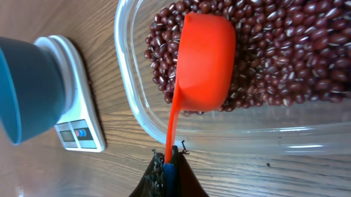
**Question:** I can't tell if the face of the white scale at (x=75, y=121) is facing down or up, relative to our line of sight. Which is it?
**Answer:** Down

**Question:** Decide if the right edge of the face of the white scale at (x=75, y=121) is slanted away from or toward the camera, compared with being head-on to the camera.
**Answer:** Toward

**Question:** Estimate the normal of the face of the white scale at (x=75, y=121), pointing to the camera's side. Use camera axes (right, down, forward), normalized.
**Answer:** (-0.55, 0.29, -0.78)

